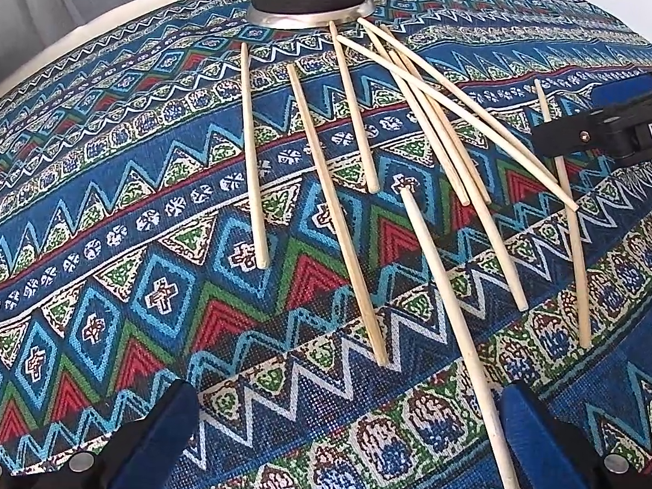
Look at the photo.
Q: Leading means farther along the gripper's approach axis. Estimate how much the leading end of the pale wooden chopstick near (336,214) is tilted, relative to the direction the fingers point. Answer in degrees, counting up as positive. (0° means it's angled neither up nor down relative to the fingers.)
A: 46
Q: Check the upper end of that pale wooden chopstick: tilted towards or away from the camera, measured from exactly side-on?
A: away
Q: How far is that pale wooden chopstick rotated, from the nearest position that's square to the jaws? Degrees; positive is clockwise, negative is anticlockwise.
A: -20
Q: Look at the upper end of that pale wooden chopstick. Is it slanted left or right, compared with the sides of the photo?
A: left
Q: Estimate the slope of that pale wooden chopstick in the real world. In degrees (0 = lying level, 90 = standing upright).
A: 0 degrees
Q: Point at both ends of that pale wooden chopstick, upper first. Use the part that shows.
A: (288,63) and (383,366)
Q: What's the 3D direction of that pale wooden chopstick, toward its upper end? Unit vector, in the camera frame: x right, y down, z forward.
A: x=-0.22, y=-0.79, z=0.57
